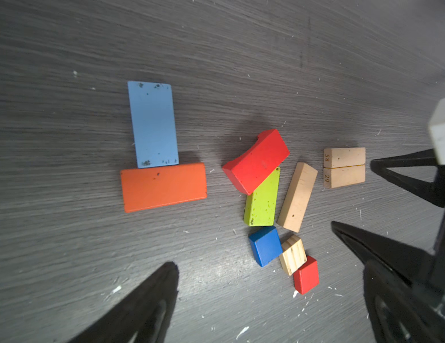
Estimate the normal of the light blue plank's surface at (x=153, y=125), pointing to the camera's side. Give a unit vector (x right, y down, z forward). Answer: (0.29, 0.08, -0.95)
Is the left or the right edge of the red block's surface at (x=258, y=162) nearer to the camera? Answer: Left
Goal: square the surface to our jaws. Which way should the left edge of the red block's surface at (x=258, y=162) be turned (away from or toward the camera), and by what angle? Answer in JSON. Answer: {"turn": "away", "degrees": 31}
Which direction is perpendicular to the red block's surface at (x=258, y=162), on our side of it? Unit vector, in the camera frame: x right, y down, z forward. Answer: (0.31, 0.08, -0.95)
